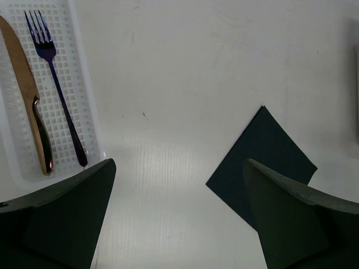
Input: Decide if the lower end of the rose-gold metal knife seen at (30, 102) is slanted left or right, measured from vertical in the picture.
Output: right
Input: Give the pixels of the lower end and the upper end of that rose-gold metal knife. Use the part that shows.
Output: (50, 173) and (6, 16)
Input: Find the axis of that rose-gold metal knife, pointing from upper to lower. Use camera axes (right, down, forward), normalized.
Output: x=0.25, y=0.97, z=0.01
